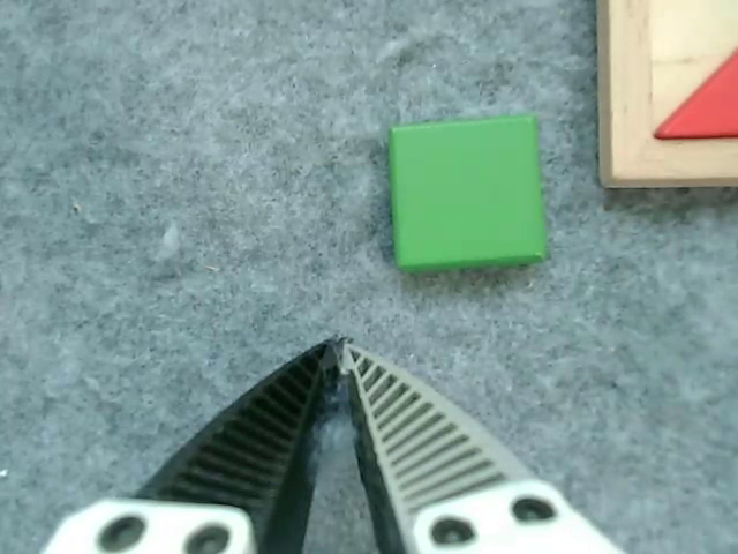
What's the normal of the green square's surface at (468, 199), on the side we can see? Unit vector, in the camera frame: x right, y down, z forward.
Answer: (-0.10, -0.06, -0.99)
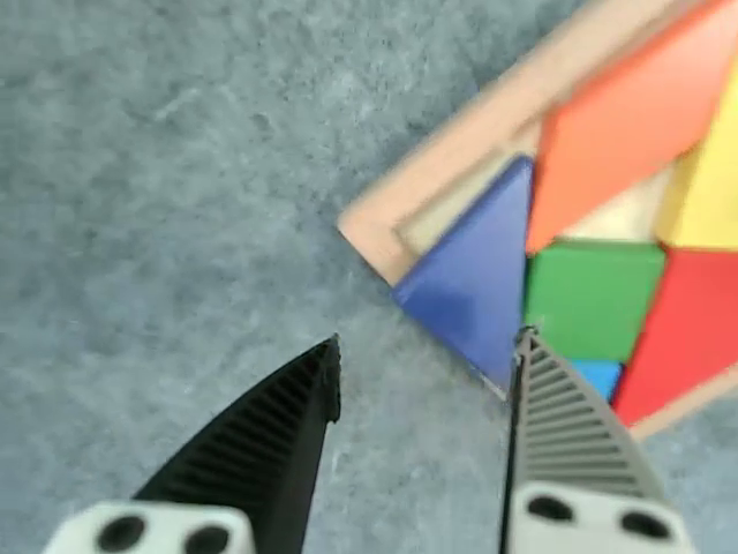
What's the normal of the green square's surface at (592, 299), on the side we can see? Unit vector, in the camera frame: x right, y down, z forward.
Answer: (-0.01, 0.49, -0.87)
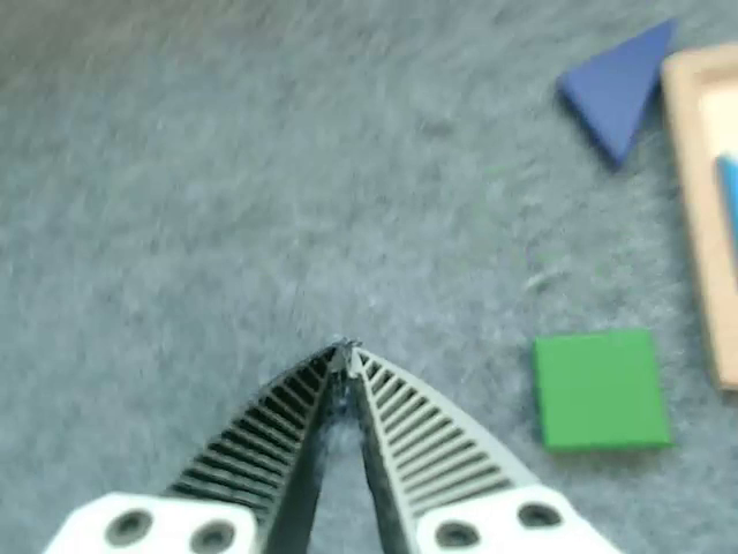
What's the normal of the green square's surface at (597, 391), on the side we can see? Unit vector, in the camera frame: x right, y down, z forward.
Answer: (-0.32, -0.37, -0.87)
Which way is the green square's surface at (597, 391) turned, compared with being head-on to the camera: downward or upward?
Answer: Up.
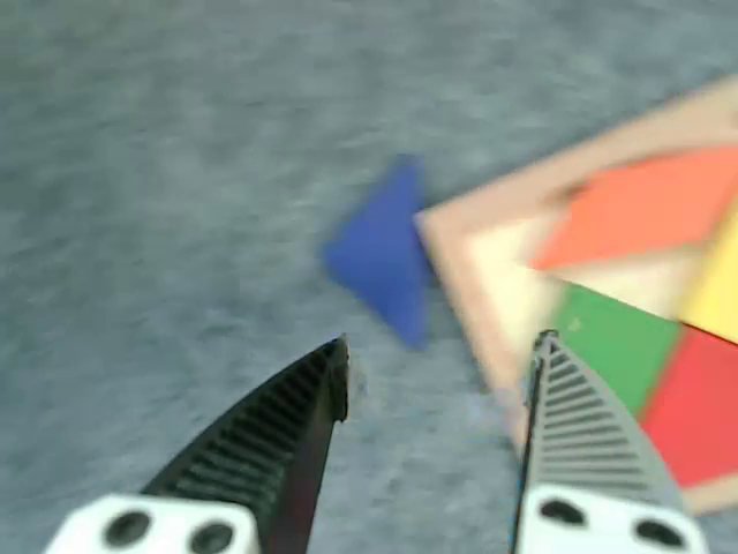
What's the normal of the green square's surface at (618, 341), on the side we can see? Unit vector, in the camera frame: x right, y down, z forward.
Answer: (-0.22, 0.12, -0.97)
